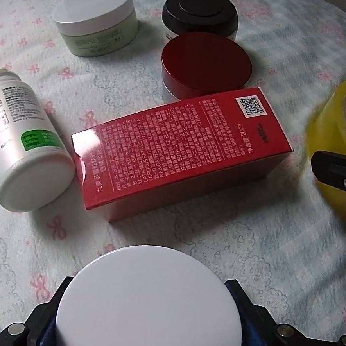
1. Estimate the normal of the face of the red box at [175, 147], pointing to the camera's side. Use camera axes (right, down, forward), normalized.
(0.01, -0.34, -0.94)
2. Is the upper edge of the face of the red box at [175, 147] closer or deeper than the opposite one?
Deeper.
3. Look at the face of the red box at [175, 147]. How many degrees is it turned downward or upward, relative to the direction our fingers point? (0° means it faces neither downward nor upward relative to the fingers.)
23° up.
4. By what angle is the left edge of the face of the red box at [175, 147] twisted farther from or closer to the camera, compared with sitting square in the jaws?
5° farther.
